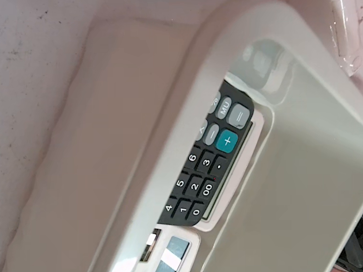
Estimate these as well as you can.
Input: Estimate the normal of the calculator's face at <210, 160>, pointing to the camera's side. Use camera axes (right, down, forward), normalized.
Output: x=0.56, y=0.37, z=-0.74
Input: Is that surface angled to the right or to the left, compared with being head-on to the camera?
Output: Right
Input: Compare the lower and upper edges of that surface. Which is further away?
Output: Lower
